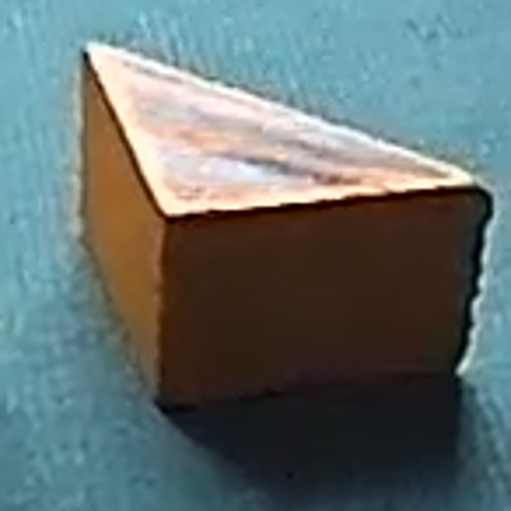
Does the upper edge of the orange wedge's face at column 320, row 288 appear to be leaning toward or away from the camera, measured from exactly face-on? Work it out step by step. Normal (right, down, forward): [0.26, 0.56, -0.79]
Result: Toward
